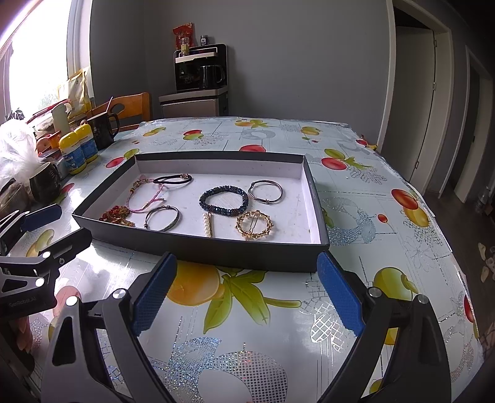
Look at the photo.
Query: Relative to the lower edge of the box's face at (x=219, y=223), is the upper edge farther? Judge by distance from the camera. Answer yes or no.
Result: Yes
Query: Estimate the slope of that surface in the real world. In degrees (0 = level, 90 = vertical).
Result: 0 degrees
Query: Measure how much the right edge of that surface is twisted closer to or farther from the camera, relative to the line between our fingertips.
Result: Closer to the camera by 1 degree
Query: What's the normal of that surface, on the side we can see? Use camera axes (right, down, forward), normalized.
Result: [-0.01, -0.78, -0.62]
